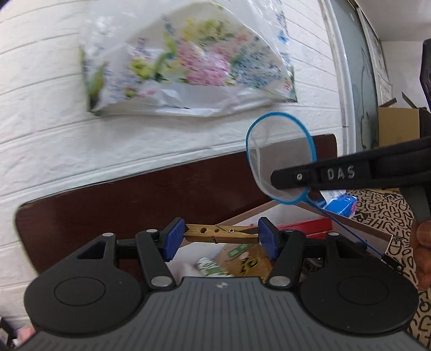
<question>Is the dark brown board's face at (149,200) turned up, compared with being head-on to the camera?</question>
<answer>no</answer>
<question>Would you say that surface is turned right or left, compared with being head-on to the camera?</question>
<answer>right</answer>
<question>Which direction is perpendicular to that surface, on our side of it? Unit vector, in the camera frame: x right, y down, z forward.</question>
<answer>x=0.54, y=0.12, z=-0.84</answer>
